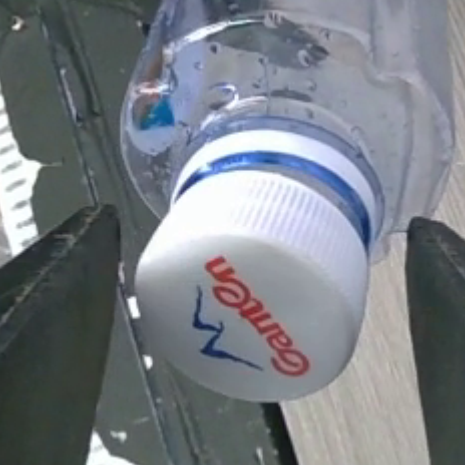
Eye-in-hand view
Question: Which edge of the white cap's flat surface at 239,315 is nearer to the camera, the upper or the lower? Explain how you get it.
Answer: Normal (right, down, forward): [-0.23, 0.56, -0.80]
Result: Upper.

